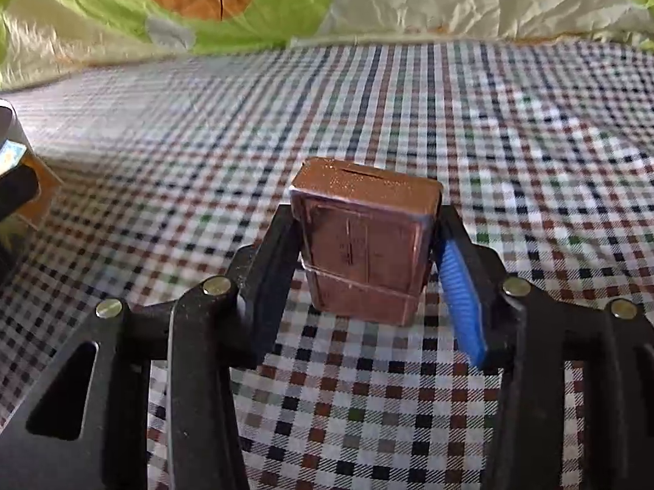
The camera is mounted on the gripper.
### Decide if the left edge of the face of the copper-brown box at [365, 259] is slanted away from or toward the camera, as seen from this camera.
away

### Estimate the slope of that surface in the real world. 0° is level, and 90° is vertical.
82°

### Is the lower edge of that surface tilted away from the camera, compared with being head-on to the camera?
yes

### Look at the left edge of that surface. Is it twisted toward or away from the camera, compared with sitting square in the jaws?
away

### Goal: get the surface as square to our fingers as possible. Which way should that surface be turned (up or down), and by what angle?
turn it up by 12°

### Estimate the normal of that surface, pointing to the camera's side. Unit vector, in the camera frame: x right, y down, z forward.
x=-0.29, y=0.70, z=-0.65

